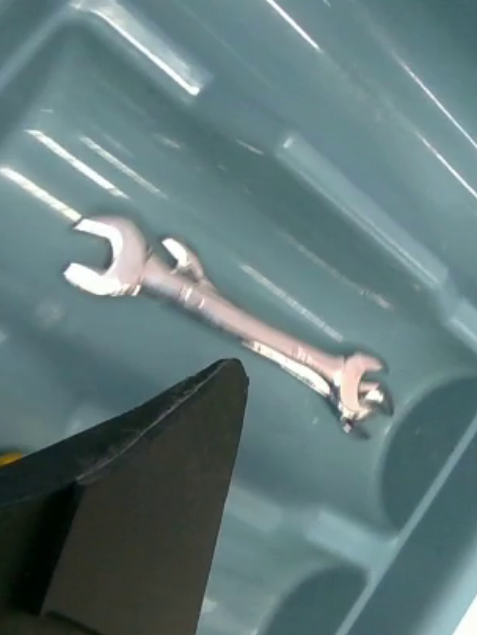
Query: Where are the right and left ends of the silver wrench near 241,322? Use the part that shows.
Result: 392,408 and 74,227
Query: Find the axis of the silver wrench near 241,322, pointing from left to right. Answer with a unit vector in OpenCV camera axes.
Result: [0.83, 0.49, 0.28]
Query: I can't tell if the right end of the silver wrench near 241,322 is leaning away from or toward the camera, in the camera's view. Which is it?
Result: away from the camera
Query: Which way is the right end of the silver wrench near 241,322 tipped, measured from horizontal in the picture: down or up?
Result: down
